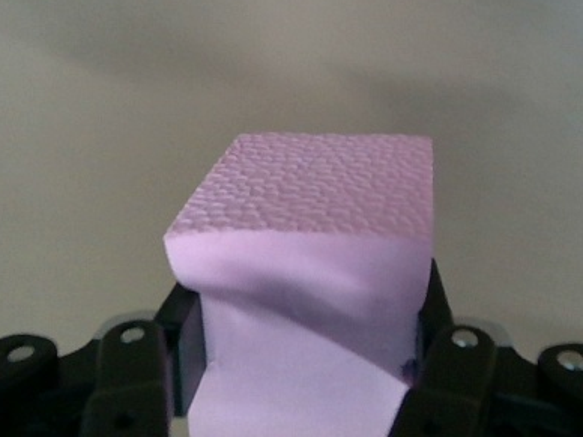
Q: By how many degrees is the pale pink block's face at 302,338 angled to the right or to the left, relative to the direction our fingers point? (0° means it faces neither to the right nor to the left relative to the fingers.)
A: to the left by 5 degrees
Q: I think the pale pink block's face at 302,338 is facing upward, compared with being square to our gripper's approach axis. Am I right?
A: no
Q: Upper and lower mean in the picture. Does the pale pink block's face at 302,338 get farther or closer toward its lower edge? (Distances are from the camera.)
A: farther
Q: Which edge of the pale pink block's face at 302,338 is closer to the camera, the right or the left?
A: the right edge
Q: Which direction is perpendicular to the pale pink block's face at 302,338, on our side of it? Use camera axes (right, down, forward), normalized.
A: [-0.17, 0.49, -0.86]
